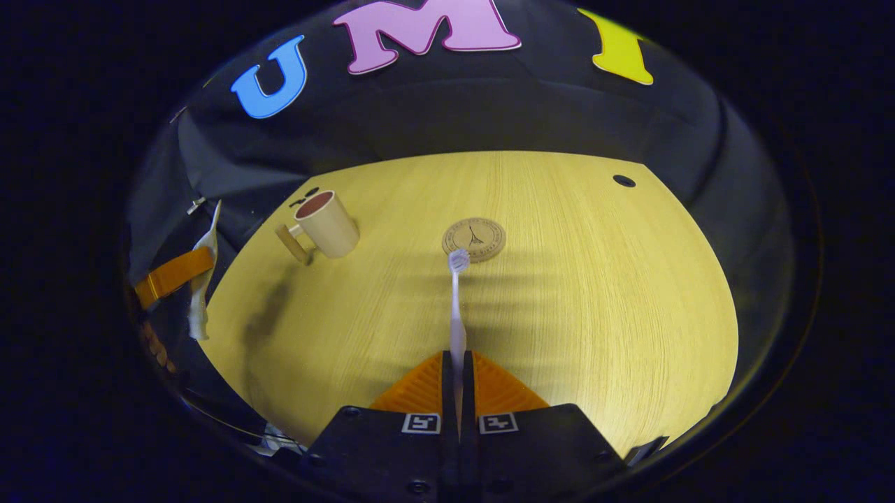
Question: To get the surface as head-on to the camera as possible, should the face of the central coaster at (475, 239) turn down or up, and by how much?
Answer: Turn it down by 43 deg

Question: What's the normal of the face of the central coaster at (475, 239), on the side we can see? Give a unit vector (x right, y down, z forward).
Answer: (-0.19, -0.64, -0.75)

